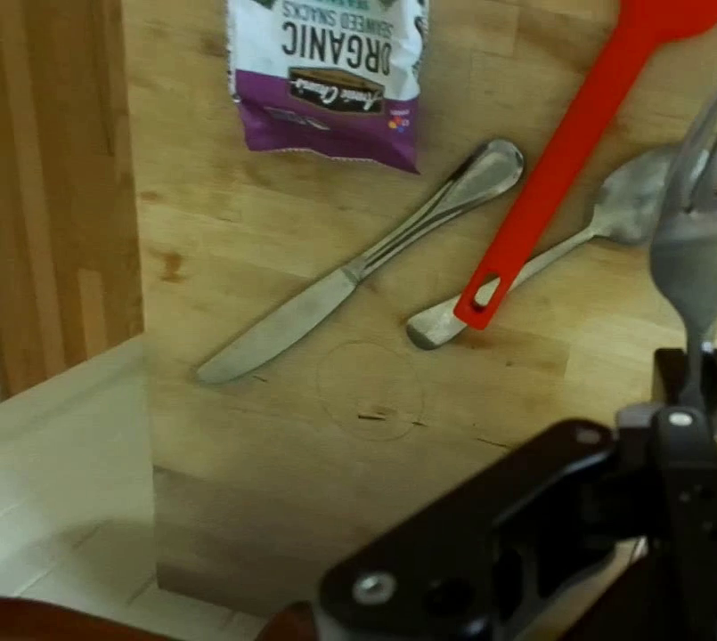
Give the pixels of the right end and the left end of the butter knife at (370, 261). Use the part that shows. (518, 148) and (205, 386)
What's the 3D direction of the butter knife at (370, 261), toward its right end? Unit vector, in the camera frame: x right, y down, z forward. x=0.66, y=-0.50, z=-0.56
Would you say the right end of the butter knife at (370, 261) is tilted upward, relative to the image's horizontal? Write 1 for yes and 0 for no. 1
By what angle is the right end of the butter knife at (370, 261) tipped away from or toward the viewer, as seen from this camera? 33° toward the viewer
